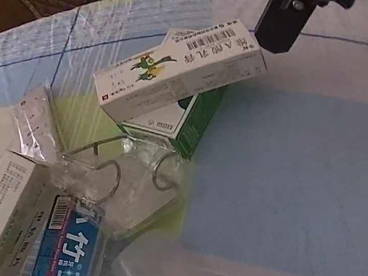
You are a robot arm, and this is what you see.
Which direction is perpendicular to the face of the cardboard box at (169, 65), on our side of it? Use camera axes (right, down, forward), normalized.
x=-0.29, y=-0.54, z=-0.79
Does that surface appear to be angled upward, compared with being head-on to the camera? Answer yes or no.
yes
